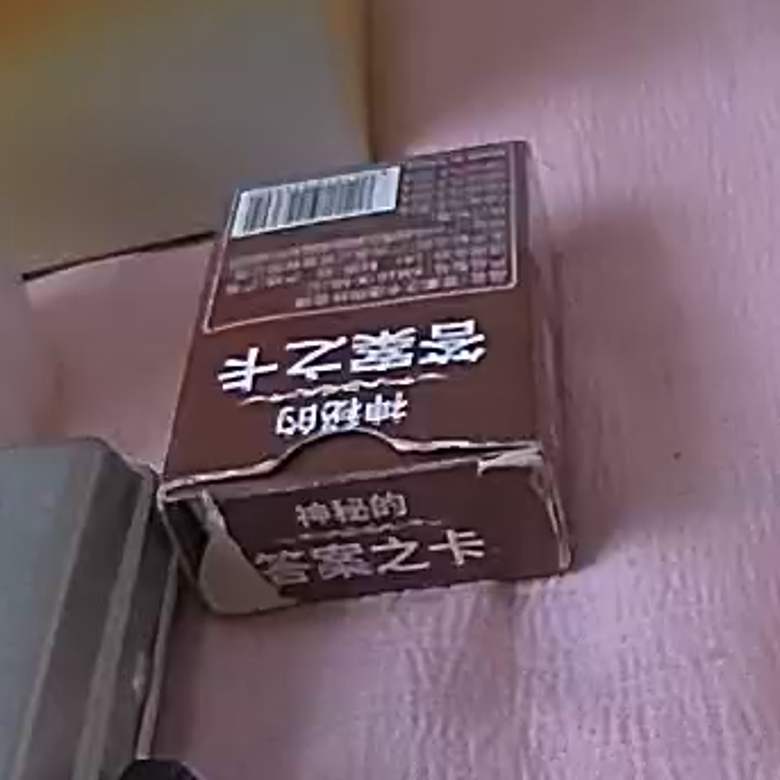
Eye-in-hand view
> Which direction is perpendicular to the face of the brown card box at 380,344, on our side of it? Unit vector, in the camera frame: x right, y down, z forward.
x=-0.22, y=-0.74, z=-0.63
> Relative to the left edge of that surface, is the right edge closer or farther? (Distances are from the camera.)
closer
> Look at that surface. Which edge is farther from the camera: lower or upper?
upper
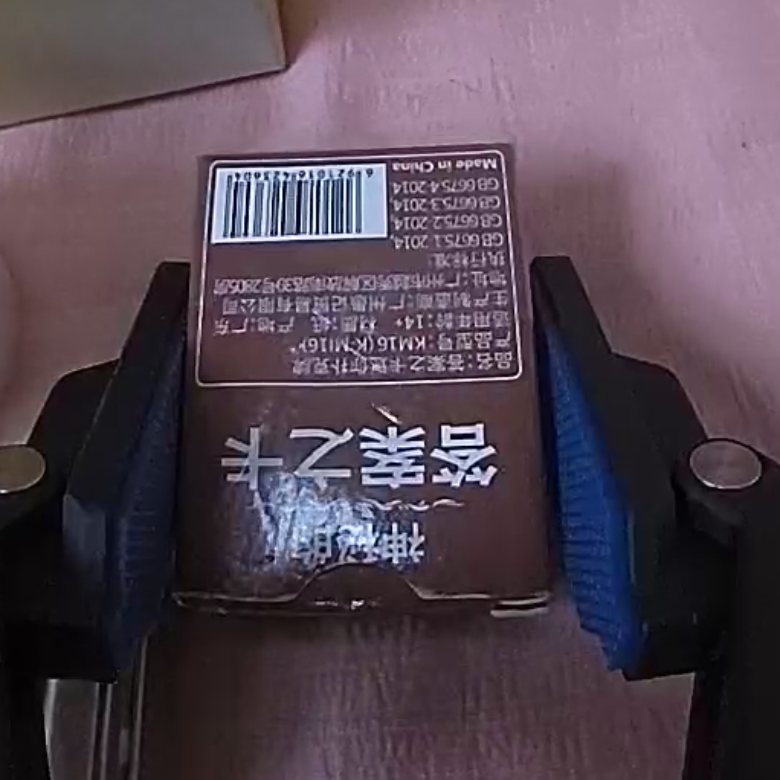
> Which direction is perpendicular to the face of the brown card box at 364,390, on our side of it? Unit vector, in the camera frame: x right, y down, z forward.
x=-0.08, y=-0.29, z=-0.95
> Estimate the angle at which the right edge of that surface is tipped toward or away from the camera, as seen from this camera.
6 degrees toward
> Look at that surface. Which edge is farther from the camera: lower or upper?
upper
